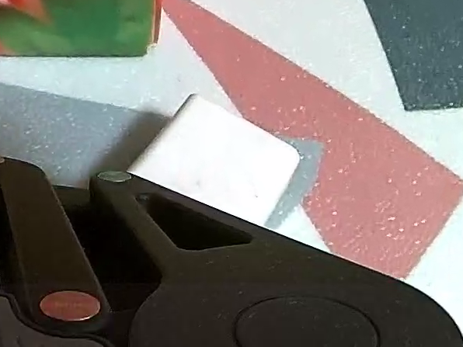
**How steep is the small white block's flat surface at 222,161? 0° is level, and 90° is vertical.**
1 degree.

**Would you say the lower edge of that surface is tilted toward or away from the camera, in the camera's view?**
Toward.

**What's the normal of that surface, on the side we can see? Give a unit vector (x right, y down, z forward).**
(0.19, -0.46, -0.87)

